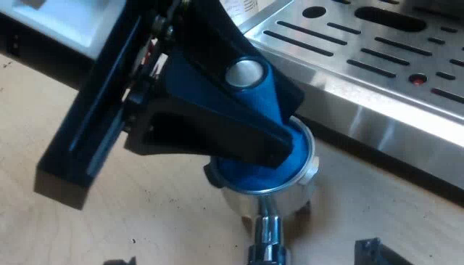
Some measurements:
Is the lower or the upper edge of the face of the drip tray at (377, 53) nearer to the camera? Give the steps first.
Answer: Normal (right, down, forward): [-0.20, -0.73, -0.66]
Result: Lower
